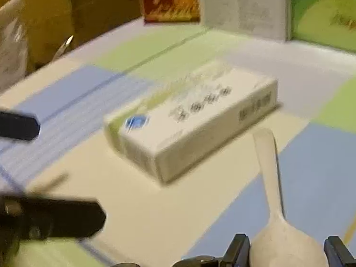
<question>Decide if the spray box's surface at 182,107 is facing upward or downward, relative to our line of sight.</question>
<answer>Upward</answer>
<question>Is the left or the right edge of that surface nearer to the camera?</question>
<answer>The right edge</answer>
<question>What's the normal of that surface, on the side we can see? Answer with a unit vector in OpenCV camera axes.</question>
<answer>[-0.17, -0.81, -0.57]</answer>
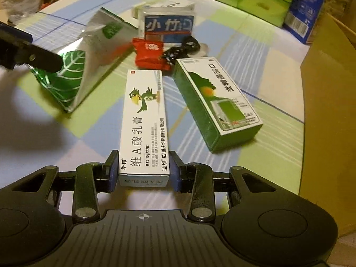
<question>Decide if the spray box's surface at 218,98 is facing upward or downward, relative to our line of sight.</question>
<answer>Upward</answer>
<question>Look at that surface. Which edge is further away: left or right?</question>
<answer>The right edge</answer>
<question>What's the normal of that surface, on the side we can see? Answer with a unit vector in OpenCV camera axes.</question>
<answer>[0.17, -0.56, -0.81]</answer>
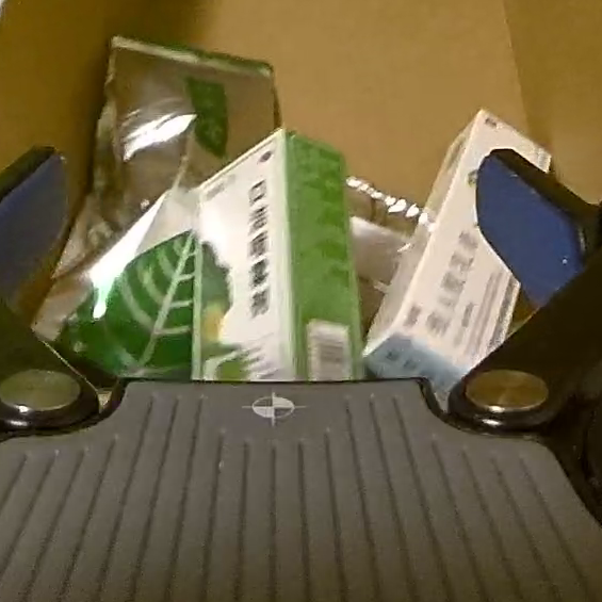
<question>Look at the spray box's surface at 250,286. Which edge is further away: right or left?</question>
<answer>The left edge</answer>
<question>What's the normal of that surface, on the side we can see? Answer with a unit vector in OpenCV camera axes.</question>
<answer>[-0.70, -0.27, -0.66]</answer>
